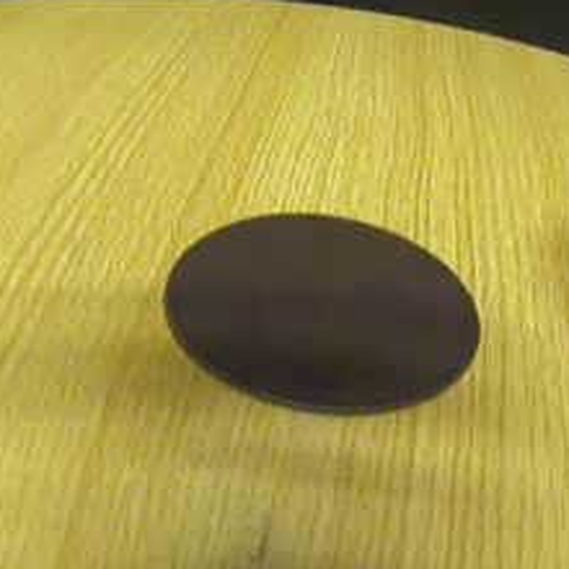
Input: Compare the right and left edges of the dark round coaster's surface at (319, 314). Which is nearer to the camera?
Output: the left edge
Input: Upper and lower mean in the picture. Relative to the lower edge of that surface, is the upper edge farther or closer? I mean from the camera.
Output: farther
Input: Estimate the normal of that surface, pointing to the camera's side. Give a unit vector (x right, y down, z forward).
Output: x=0.12, y=-0.73, z=-0.68
